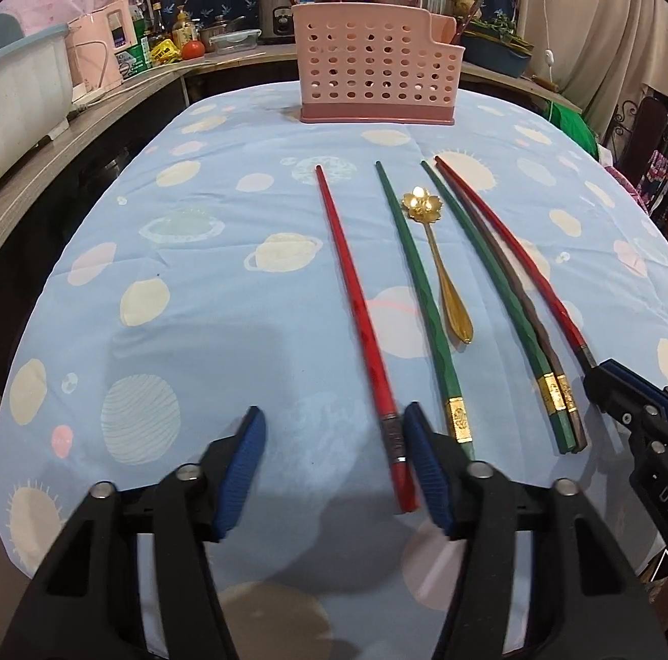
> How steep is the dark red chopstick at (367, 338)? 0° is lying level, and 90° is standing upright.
0°.
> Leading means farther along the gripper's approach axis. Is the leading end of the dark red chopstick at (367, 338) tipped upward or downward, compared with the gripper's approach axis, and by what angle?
Upward by 42°.
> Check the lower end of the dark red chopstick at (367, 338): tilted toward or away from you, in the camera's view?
Toward me.
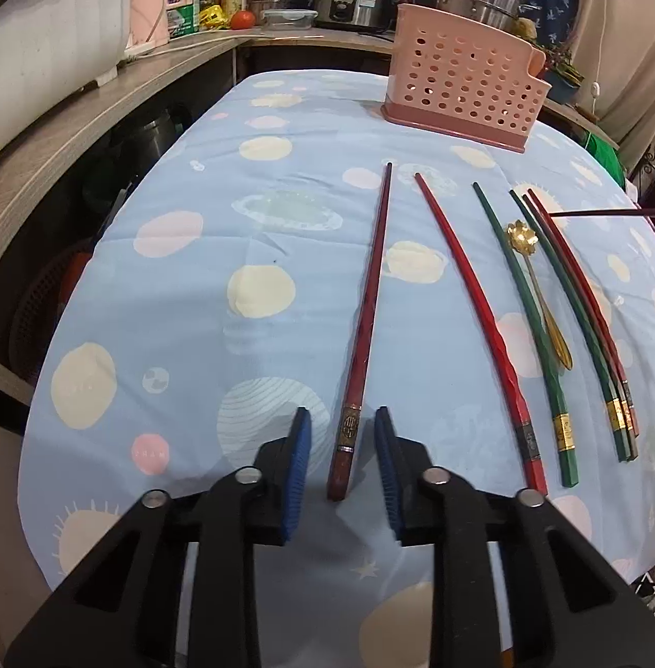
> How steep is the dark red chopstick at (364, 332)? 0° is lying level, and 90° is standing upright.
0°.
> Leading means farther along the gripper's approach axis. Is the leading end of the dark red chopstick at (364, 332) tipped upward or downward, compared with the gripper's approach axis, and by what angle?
Upward by 44°.
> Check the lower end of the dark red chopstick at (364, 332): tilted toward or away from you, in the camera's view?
Toward me.
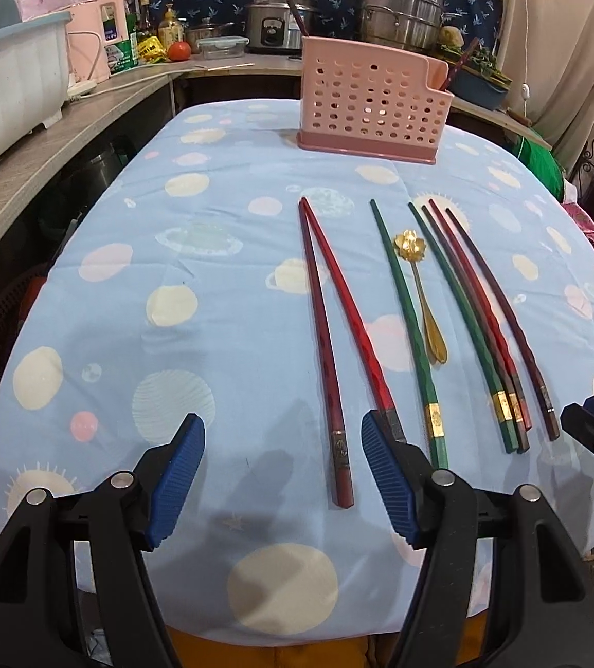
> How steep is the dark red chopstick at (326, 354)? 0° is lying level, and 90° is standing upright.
0°.
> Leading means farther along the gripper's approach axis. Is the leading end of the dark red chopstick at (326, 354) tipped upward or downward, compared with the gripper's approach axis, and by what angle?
Upward by 42°.
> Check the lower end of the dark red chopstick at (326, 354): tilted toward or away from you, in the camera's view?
Toward me.
